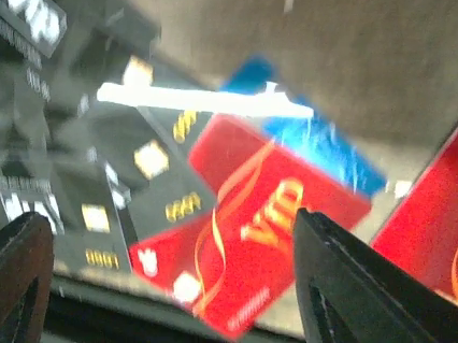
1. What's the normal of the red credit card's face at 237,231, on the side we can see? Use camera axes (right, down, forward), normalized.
x=-0.22, y=0.53, z=-0.82
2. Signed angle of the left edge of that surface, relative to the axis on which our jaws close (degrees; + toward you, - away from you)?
-19
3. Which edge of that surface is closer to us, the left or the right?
The right edge.
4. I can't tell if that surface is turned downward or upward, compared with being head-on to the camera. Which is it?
Downward.
